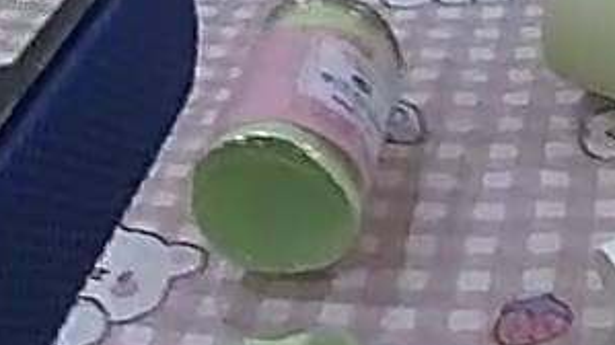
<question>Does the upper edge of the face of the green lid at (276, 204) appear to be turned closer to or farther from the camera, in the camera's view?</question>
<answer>closer</answer>
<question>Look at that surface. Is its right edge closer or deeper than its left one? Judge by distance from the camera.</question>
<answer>closer</answer>
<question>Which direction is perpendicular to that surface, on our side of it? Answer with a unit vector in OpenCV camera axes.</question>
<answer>x=-0.21, y=0.47, z=-0.86</answer>
